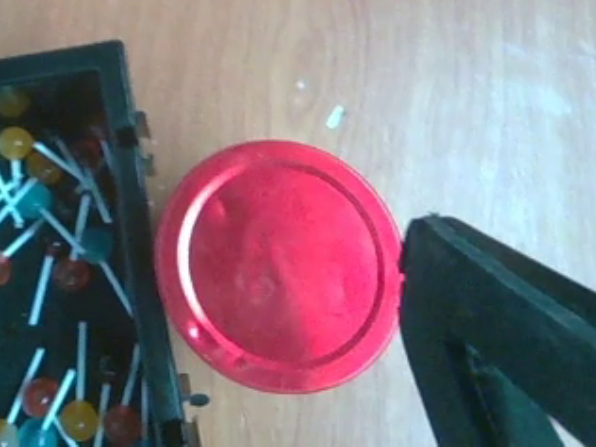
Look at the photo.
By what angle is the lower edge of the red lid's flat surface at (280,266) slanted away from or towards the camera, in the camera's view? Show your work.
Normal (right, down, forward): (0.15, -0.07, -0.99)
Result: 1 degree towards
